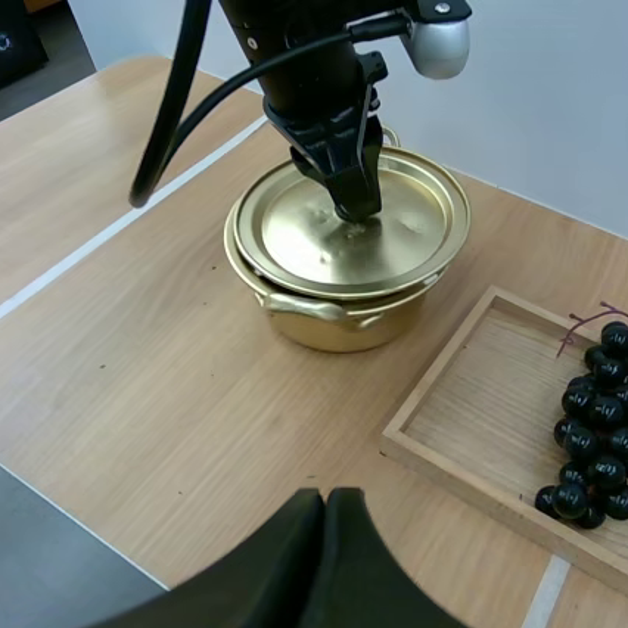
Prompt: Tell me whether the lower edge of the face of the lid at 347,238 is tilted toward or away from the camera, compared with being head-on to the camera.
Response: toward

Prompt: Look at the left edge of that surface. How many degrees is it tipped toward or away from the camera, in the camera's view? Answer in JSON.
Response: {"direction": "away", "degrees": 1}

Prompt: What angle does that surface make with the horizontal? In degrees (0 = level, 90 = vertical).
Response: 3°

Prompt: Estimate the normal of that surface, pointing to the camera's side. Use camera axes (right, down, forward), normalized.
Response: (-0.06, -0.68, -0.73)

